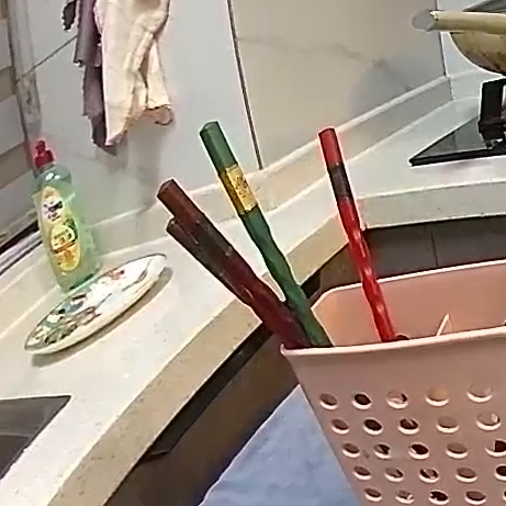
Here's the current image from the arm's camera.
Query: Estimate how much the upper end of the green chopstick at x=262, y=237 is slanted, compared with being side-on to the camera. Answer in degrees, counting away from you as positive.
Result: -10
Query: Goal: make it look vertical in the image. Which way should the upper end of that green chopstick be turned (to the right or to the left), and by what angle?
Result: Turn it 28° to the right.
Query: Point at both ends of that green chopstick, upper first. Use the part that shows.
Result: x=206, y=123 and x=325, y=348
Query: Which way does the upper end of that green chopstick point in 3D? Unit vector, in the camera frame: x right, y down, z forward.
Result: (-0.52, -0.84, -0.18)
